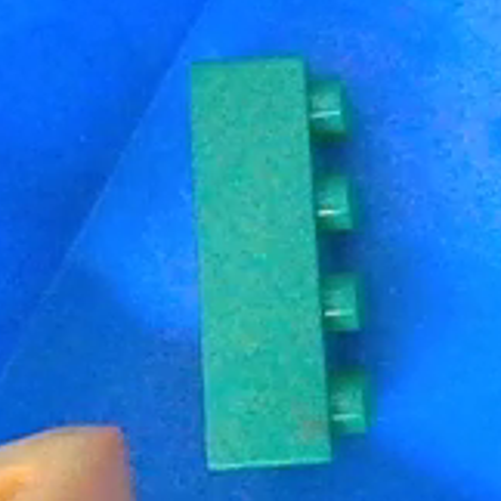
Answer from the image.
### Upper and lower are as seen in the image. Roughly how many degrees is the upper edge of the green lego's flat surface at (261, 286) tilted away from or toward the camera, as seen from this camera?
0°

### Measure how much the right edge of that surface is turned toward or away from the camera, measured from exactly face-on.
Toward the camera by 7°

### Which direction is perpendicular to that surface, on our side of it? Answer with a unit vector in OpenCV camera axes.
x=-0.13, y=-0.03, z=-0.99

